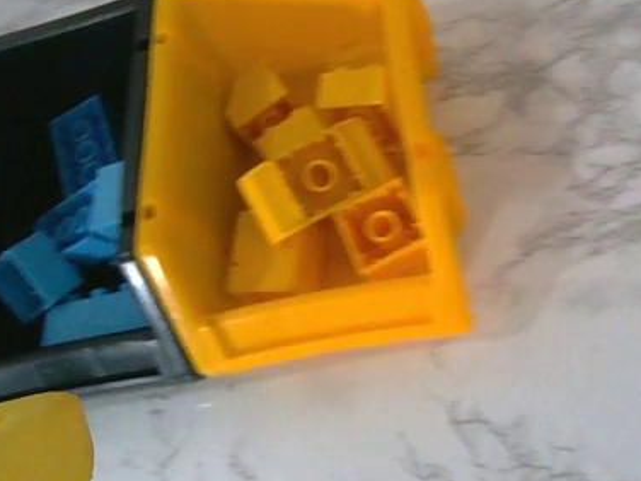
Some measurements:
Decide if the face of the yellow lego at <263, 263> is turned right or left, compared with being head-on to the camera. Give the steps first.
Normal (right, down, forward): [-0.36, -0.34, -0.87]
Result: Left.
